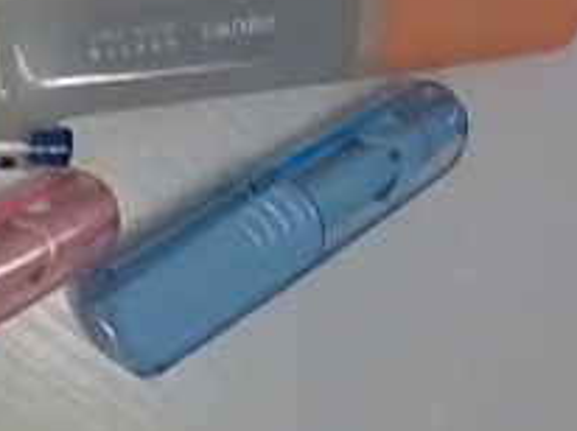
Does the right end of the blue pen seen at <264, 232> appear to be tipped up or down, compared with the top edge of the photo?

Up

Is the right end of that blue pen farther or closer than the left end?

Farther

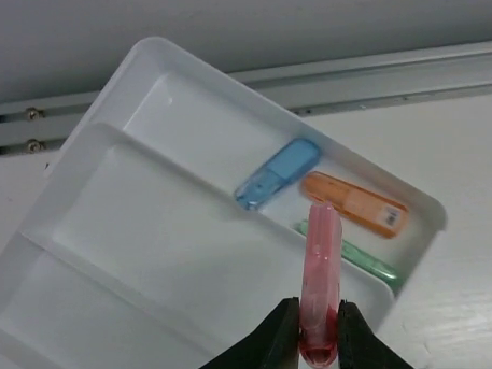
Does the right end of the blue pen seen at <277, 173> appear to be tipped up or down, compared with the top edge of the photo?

Up

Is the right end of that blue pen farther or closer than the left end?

Farther

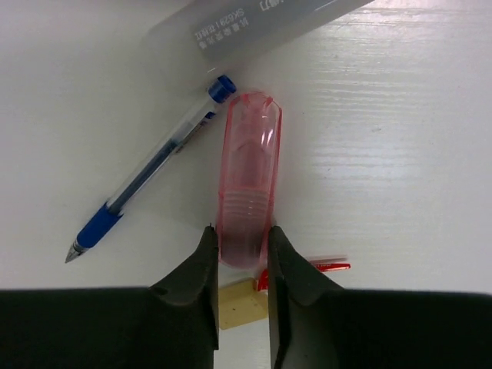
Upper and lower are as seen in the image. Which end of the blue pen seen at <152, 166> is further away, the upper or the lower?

Lower

